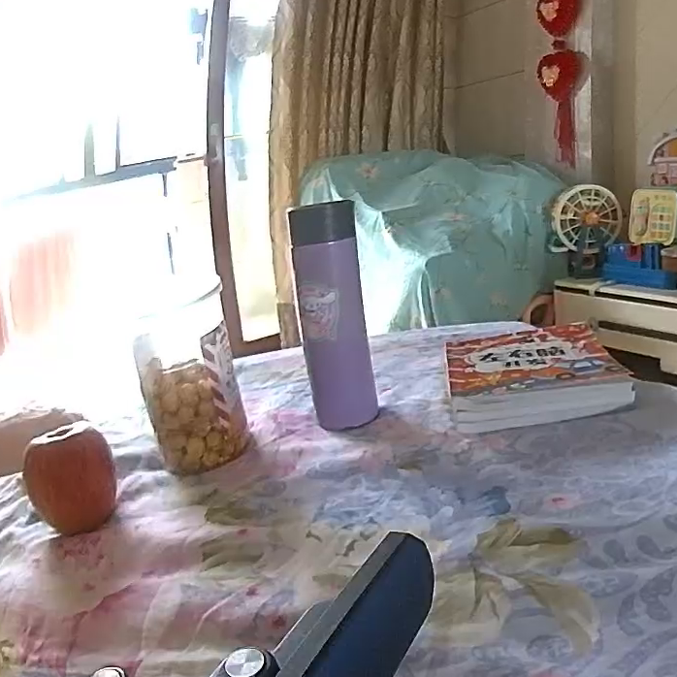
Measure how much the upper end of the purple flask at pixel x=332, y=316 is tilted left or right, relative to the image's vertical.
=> 8° left.
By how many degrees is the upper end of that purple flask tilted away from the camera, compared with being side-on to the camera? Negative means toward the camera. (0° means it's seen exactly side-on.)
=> -8
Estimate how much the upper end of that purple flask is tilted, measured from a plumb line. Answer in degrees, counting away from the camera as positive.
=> 4
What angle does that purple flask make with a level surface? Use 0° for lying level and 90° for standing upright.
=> 86°.
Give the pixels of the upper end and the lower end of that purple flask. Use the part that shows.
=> x=321, y=202 and x=351, y=430
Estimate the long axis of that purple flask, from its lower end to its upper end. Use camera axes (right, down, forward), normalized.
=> (-0.16, -0.97, -0.17)
